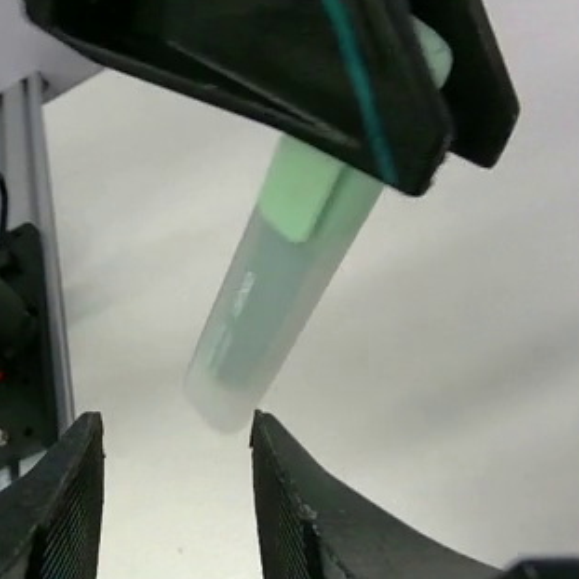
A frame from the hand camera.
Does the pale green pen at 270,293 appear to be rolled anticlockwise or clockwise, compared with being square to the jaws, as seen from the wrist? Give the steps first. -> Ends: lower 207,424; upper 335,157
Axis, upper to lower (right, down, forward): (-0.32, 0.63, 0.71)
Fingers: (-0.10, -0.72, 0.69)
Result: Clockwise.
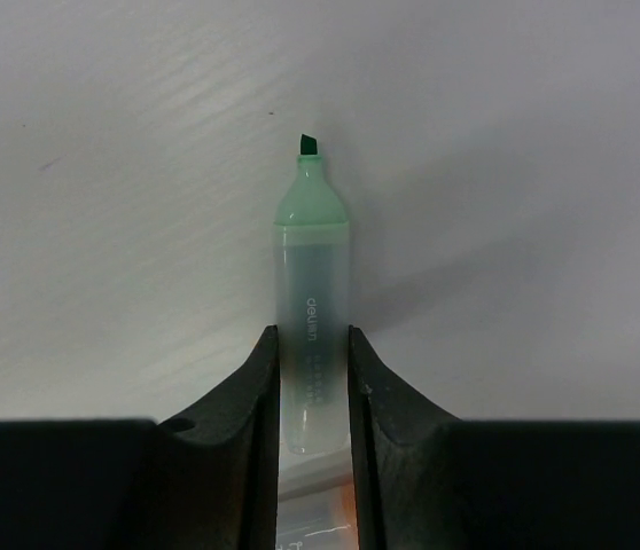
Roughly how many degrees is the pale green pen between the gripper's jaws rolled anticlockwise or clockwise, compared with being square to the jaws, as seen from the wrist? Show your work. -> Ends: upper 308,135; lower 316,453
Axis, lower to upper (right, down, forward): (-0.02, -0.97, -0.25)
Fingers: (-0.01, -0.76, 0.65)
Result: 1 deg anticlockwise.
